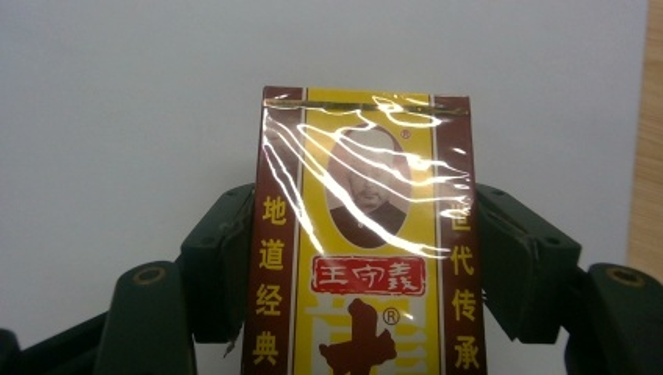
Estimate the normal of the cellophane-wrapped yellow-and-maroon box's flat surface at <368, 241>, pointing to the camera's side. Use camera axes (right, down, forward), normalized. [0.01, -0.25, -0.97]
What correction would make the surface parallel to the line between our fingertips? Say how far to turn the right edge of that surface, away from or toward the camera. 0°.
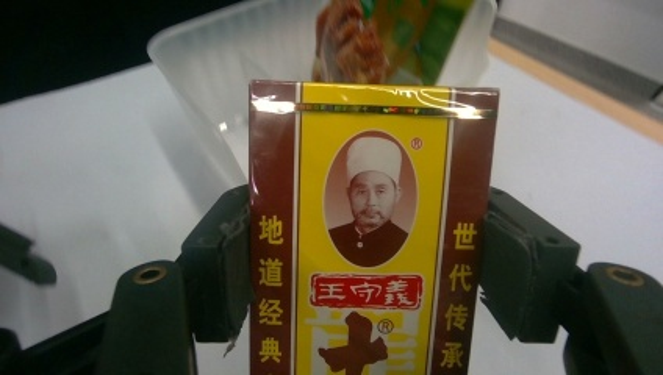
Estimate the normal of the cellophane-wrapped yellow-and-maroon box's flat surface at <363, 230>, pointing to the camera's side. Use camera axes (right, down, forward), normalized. [0.00, 0.14, -0.99]
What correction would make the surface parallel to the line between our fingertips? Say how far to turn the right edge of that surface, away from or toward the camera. Turn it away from the camera by 1°.
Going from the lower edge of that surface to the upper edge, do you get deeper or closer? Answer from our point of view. Closer.
